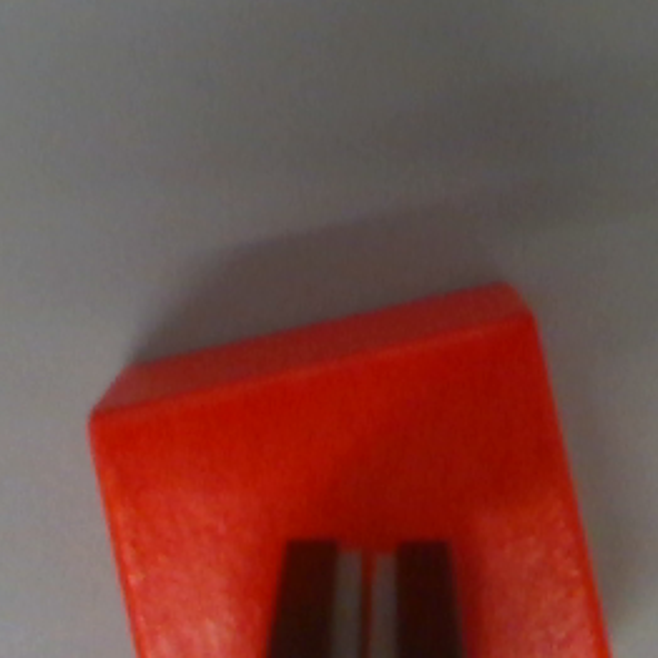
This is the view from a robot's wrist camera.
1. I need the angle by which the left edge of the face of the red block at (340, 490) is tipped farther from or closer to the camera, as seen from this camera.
closer by 1 degree
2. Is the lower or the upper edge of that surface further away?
lower
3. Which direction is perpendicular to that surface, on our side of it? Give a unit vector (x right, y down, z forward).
x=0.00, y=0.17, z=-0.99
